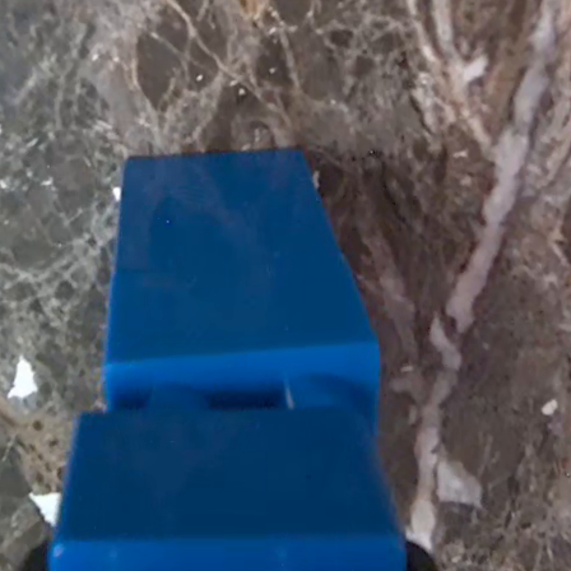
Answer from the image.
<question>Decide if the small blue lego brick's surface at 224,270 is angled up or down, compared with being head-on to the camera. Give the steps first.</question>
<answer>Normal (right, down, forward): (-0.02, -0.87, -0.50)
Result: Up</answer>
